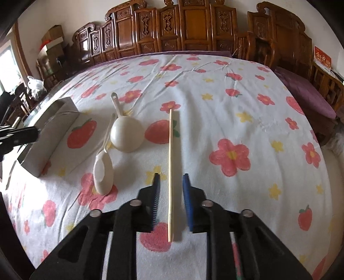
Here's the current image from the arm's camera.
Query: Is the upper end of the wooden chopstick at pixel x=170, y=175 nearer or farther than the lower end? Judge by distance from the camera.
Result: Farther.
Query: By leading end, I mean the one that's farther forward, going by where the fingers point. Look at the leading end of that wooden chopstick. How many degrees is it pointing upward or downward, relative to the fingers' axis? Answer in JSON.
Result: {"direction": "up", "degrees": 37}
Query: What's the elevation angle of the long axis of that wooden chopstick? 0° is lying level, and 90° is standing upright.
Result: 0°.
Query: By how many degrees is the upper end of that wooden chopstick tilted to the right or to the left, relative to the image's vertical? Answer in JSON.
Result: {"direction": "right", "degrees": 1}
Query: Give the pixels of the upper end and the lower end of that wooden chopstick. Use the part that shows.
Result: x=171, y=109 and x=170, y=241
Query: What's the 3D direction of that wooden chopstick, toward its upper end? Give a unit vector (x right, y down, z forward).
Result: x=0.00, y=-0.76, z=0.64
